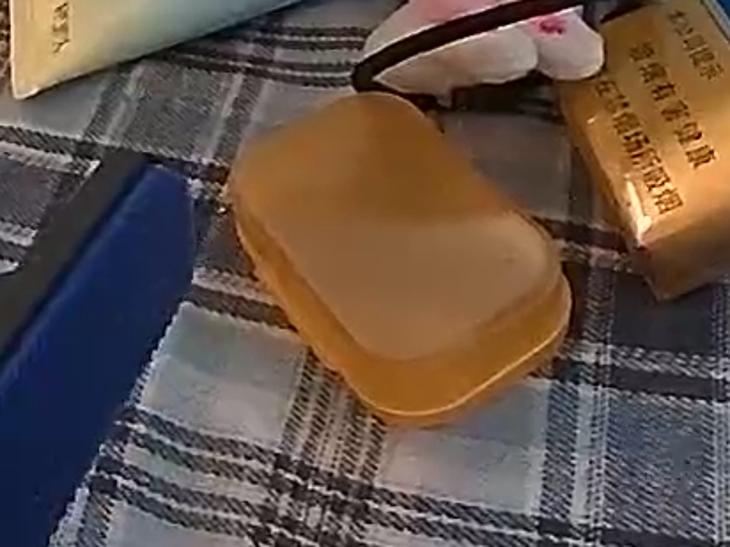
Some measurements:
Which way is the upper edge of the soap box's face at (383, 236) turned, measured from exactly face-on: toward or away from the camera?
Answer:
away from the camera
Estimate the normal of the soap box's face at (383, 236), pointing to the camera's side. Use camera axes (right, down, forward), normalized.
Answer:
[-0.17, -0.54, -0.82]
